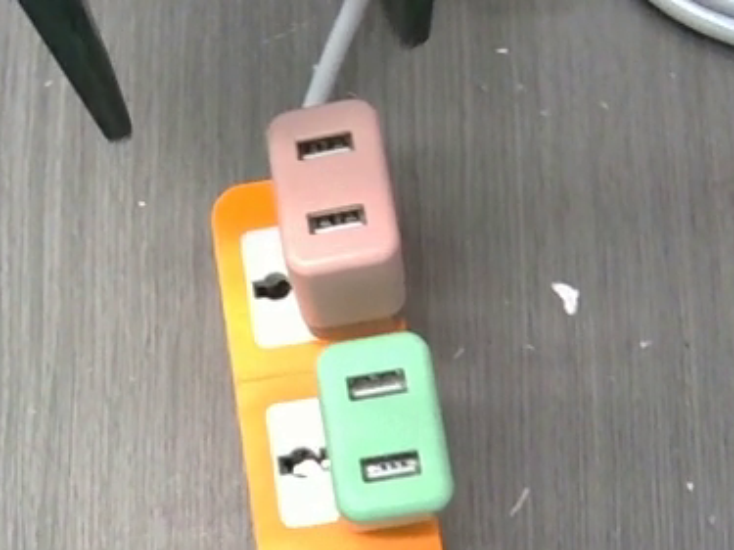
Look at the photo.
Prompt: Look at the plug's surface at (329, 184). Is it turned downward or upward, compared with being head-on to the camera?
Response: Upward

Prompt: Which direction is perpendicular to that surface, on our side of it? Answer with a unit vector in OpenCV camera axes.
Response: [-0.04, -0.34, -0.94]

